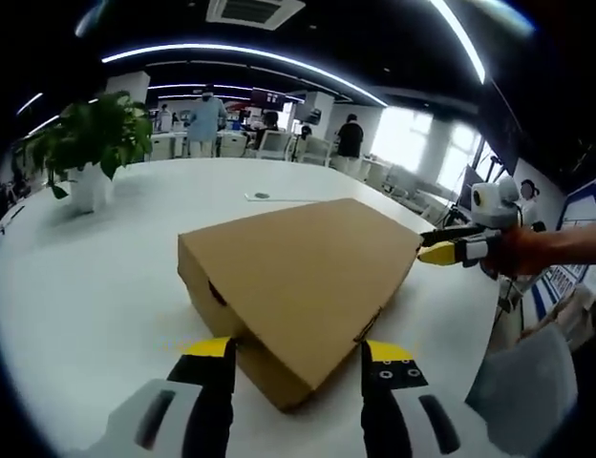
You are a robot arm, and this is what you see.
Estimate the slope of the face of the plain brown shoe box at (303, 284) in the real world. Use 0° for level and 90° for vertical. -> 2 degrees
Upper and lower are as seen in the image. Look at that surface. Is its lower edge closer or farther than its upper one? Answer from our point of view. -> Closer
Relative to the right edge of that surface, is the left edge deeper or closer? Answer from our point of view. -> Closer
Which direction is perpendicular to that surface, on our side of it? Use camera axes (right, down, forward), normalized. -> x=0.21, y=-0.85, z=-0.48
